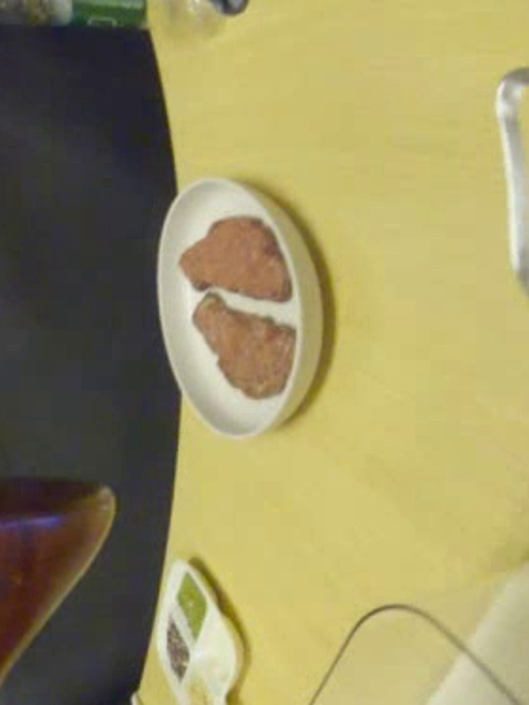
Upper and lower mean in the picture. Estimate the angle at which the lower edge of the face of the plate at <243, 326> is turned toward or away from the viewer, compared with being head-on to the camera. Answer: away from the viewer by 7°
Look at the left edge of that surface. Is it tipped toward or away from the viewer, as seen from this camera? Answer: away from the viewer
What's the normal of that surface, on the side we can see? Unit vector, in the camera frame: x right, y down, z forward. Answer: x=-0.81, y=0.07, z=-0.58
